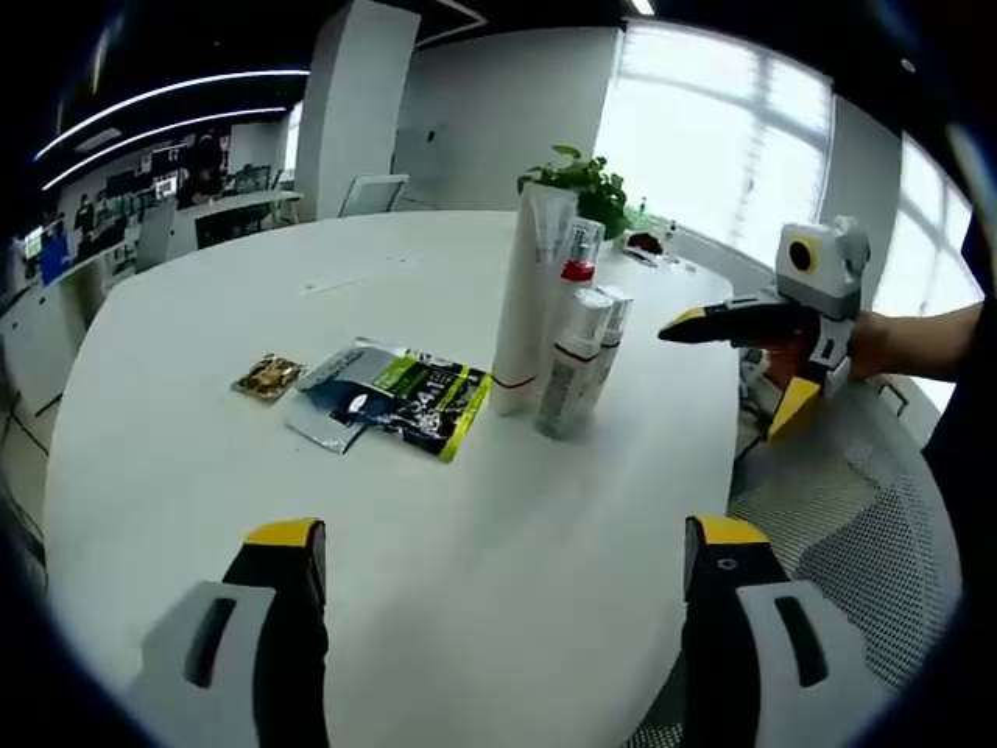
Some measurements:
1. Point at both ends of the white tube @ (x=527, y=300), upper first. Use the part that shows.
(x=547, y=185) and (x=506, y=415)
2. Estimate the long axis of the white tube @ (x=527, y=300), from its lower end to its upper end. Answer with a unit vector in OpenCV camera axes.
x=0.12, y=-0.82, z=-0.57
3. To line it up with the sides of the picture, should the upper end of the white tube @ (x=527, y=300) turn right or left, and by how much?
turn it left by 10 degrees
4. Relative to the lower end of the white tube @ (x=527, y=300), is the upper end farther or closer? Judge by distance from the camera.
closer
